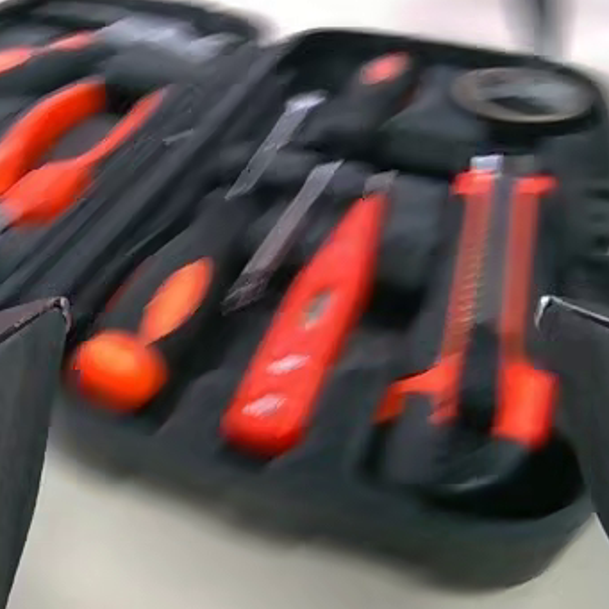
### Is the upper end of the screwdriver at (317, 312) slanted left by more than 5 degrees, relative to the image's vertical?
no

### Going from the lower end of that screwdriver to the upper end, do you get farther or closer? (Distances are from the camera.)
farther

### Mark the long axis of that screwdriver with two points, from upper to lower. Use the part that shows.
(390, 171) and (245, 452)

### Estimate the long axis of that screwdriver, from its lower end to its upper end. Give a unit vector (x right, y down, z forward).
[0.33, -0.60, 0.73]

